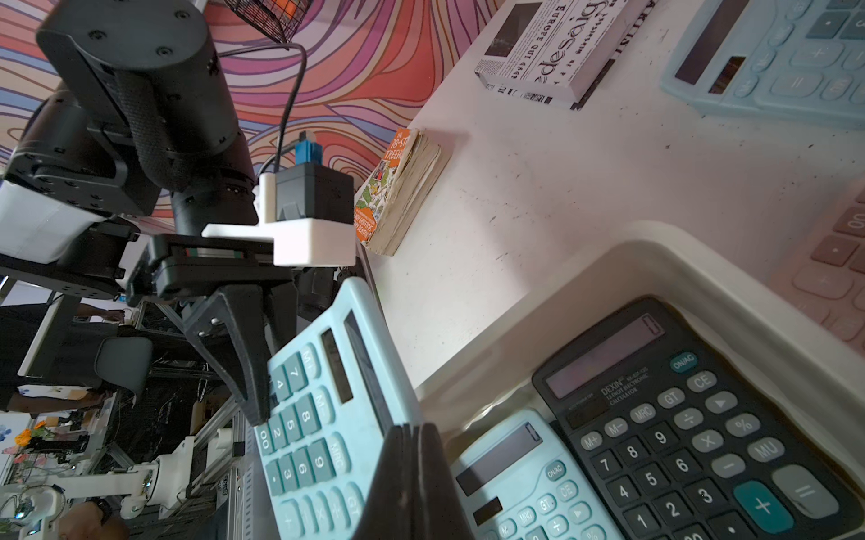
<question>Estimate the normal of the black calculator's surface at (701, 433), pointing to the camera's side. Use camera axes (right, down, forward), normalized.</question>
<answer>[-0.61, -0.27, -0.75]</answer>
